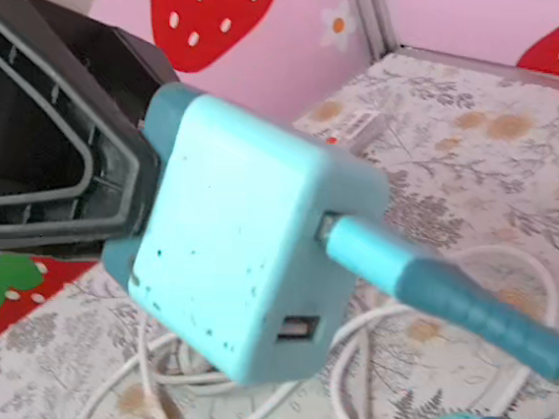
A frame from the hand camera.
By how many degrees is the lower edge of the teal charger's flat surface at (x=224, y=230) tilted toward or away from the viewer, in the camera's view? 4° toward
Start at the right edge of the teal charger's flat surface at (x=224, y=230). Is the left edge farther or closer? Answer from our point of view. farther
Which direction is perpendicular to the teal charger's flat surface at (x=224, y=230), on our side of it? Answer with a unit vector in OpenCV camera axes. [-0.58, -0.08, -0.81]
